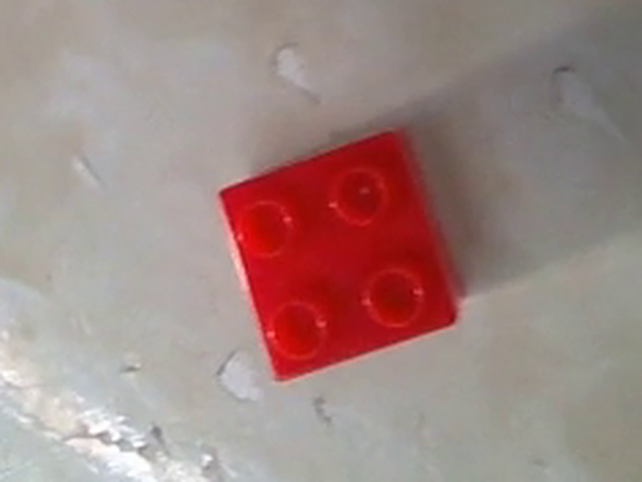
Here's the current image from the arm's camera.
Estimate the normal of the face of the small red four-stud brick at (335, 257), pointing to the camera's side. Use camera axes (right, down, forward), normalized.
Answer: [-0.17, 0.04, -0.98]
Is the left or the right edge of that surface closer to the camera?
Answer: right
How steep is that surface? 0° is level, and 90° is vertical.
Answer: 6 degrees
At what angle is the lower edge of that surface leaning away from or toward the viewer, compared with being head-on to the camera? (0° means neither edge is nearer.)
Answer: away by 3 degrees
